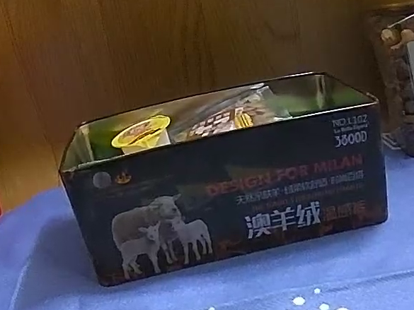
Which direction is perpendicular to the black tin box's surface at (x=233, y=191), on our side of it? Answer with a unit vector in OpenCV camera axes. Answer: x=0.13, y=0.30, z=-0.94
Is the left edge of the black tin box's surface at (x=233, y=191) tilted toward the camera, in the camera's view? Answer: Yes.
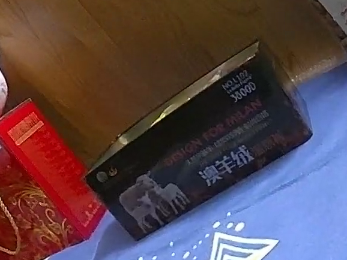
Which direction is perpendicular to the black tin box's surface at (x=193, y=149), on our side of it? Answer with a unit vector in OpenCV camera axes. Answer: x=-0.20, y=0.33, z=-0.92
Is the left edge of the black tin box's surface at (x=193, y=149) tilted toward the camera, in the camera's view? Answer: No.
